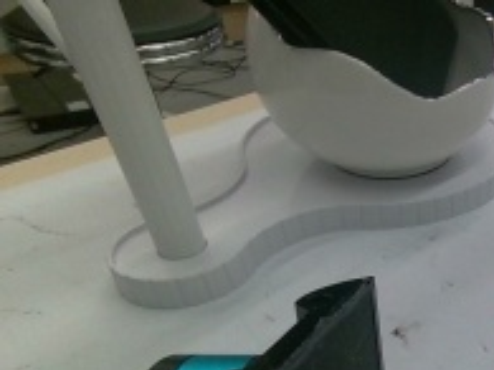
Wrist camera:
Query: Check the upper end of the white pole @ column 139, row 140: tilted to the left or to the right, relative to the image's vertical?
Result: Left.
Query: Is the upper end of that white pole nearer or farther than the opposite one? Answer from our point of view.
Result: Nearer.
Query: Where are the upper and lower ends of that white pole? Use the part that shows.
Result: column 77, row 0 and column 188, row 256
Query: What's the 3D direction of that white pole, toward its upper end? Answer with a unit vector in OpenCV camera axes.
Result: [-0.21, -0.87, -0.44]
